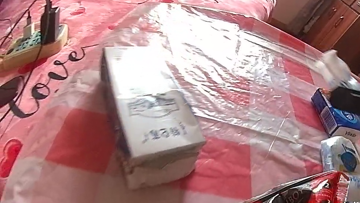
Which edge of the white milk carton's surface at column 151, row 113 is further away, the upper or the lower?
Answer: the upper edge
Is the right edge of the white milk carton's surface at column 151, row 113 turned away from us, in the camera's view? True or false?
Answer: true
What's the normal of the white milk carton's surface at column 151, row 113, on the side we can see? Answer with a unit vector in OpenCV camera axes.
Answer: (0.31, -0.73, -0.61)
